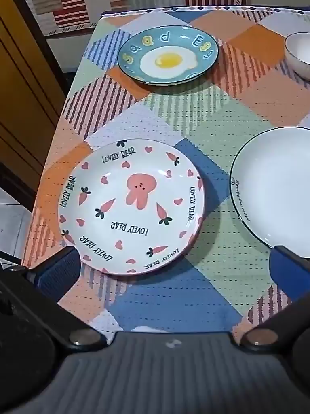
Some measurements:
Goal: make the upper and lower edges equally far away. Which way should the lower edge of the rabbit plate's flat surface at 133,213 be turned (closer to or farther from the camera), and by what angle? Turn it farther from the camera by 26°.
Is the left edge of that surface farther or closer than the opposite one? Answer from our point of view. Farther.
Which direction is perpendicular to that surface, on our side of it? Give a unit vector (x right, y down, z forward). x=-0.14, y=-0.45, z=-0.88
